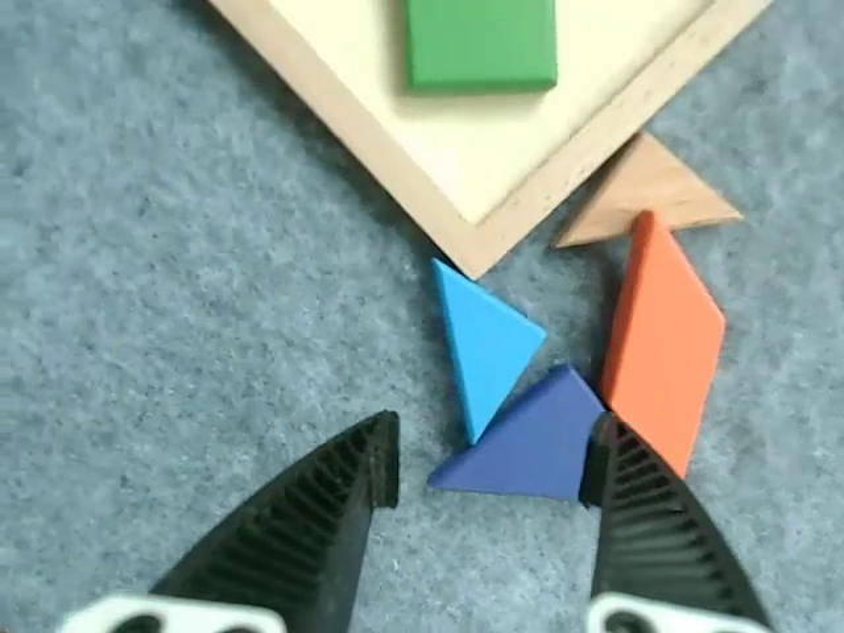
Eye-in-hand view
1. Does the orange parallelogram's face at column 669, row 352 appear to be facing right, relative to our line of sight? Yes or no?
Yes.
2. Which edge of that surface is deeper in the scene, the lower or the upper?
The lower edge.
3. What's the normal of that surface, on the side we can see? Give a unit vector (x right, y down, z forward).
(0.09, 0.22, -0.97)
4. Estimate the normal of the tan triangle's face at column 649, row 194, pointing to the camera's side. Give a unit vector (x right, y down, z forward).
(0.04, 0.17, -0.98)
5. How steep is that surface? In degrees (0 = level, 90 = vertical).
3°.
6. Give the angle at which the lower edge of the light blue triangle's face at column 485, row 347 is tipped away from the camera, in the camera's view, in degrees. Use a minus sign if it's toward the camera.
10
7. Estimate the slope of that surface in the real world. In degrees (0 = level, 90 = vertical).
1°.
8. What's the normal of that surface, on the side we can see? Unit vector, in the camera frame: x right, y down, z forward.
(0.05, 0.11, -0.99)
